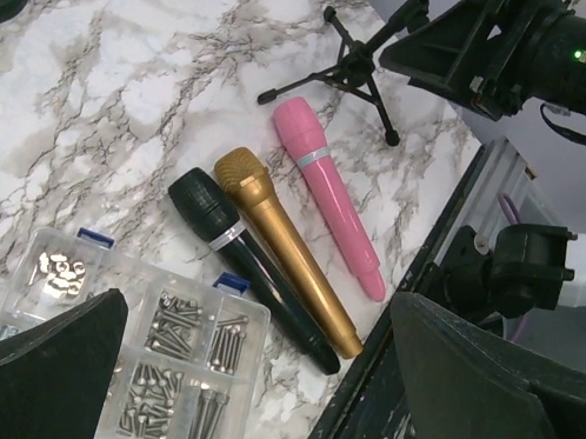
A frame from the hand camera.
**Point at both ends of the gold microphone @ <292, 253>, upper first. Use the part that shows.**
<226, 154> and <359, 354>

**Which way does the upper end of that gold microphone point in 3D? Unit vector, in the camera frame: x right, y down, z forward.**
x=-0.54, y=-0.83, z=-0.13

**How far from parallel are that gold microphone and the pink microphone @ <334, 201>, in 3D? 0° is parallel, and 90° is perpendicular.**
11°

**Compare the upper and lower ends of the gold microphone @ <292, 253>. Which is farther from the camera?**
the lower end

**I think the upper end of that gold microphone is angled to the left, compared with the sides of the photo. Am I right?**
yep

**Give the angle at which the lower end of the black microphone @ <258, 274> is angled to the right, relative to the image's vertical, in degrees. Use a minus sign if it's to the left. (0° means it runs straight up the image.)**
38

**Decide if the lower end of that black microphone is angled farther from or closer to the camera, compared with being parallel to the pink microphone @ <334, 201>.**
farther from the camera

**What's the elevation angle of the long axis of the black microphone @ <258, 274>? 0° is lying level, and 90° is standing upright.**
5°

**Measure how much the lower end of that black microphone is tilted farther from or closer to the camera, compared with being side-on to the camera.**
farther from the camera by 15°

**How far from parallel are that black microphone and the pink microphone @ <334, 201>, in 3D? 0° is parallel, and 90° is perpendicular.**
15°

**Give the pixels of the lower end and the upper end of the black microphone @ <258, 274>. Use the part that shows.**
<336, 372> and <181, 176>

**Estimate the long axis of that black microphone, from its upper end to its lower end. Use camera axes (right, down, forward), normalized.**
x=0.58, y=0.79, z=0.19

